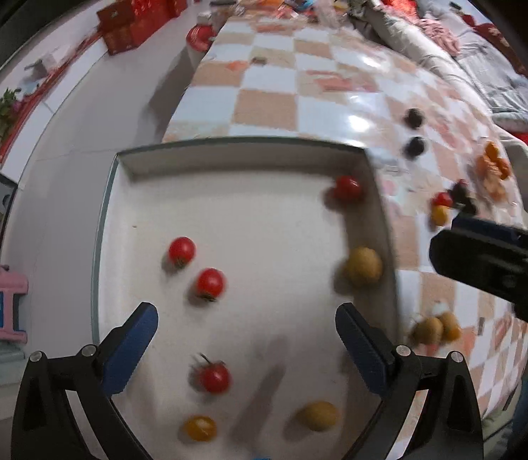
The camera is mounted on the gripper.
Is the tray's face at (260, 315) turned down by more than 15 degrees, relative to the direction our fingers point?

No

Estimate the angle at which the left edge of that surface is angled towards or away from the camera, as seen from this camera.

4 degrees towards the camera

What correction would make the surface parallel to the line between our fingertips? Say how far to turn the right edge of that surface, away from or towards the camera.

0 degrees

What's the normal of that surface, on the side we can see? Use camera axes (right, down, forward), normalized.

x=0.08, y=-0.30, z=-0.95

